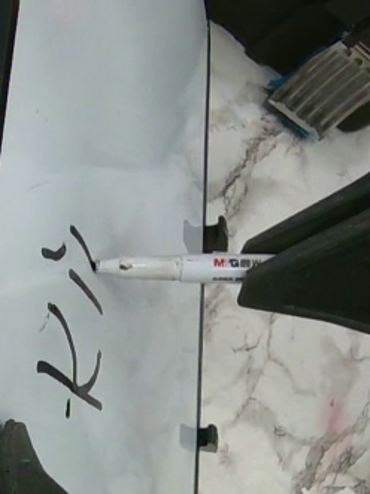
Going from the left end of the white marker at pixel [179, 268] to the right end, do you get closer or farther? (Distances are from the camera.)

closer

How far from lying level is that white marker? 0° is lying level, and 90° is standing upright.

50°

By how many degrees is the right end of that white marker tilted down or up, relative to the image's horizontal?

0°

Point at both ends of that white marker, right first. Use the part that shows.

[271, 268] and [94, 268]

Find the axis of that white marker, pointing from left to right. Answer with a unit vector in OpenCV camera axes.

[0.98, 0.01, -0.18]

